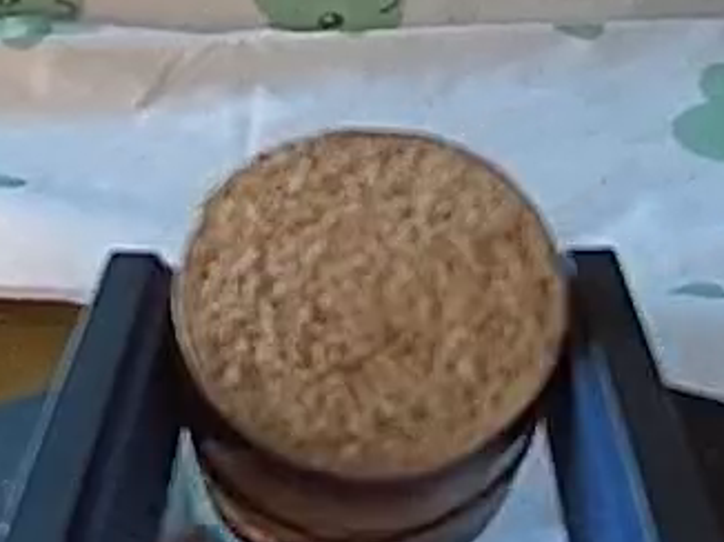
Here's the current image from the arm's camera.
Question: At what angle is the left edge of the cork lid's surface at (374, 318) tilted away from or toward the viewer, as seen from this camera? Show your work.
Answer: Normal (right, down, forward): [0.02, -0.44, -0.90]
Result: 2 degrees toward the viewer

